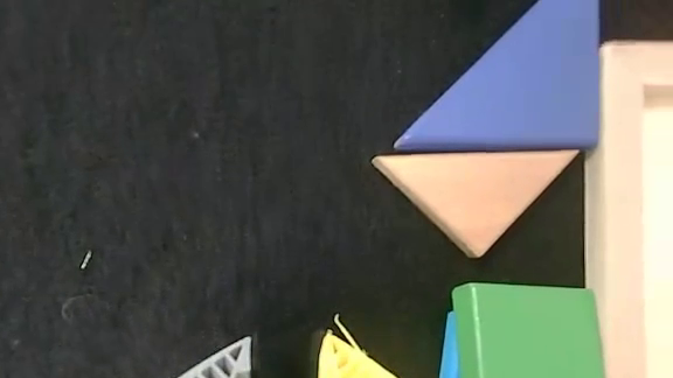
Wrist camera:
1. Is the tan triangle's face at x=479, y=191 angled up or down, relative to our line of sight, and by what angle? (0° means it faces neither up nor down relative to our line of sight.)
7 degrees up.
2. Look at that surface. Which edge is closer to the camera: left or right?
Left.
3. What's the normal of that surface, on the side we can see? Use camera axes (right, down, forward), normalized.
[0.07, -0.13, -0.99]
